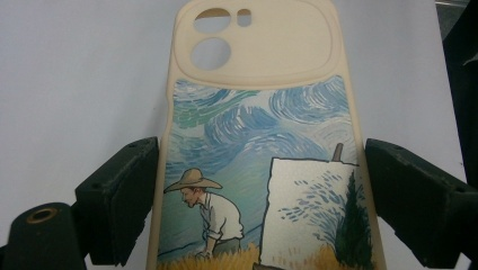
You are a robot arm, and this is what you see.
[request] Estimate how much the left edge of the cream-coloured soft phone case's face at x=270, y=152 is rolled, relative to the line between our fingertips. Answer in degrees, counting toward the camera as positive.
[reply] -1
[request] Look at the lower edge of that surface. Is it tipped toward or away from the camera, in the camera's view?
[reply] toward
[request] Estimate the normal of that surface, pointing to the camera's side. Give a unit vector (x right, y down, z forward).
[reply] x=-0.02, y=-0.38, z=-0.93
